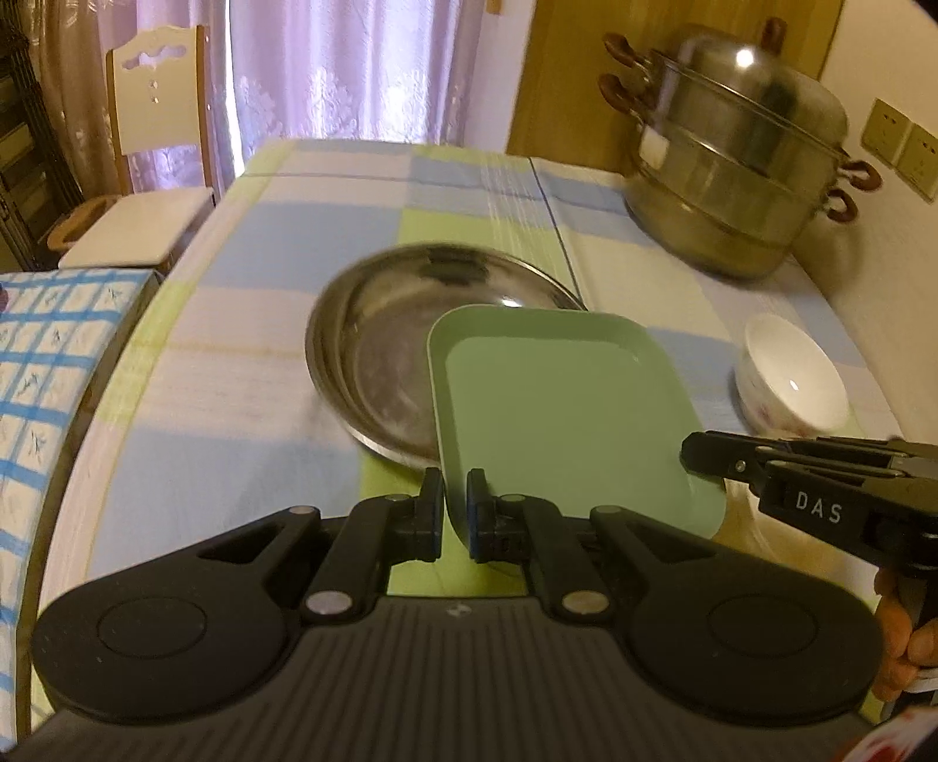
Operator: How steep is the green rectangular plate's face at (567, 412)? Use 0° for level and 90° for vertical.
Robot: 1°
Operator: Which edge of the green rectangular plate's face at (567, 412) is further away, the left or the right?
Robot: the right edge
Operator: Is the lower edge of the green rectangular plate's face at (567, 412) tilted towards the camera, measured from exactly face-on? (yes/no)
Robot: yes
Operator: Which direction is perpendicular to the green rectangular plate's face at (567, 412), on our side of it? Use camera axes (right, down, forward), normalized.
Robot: (0.16, -0.60, -0.78)
